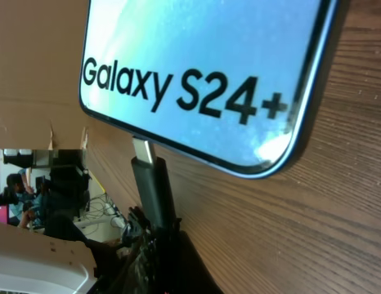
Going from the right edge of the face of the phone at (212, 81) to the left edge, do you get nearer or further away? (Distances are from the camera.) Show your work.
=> Normal (right, down, forward): x=-0.61, y=0.02, z=-0.79
Result: Further away.
